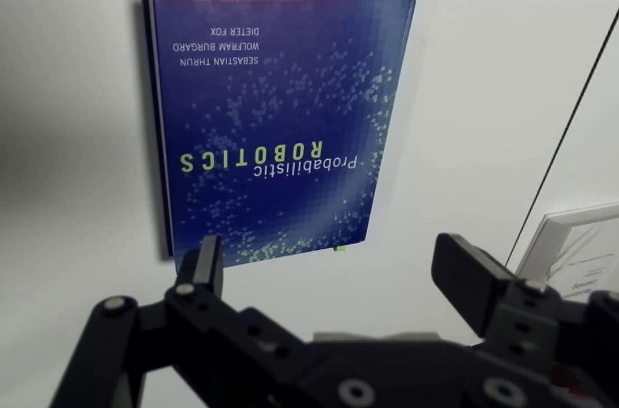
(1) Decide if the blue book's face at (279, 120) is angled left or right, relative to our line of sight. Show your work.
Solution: Normal (right, down, forward): [0.44, 0.48, -0.76]
Result: Right.
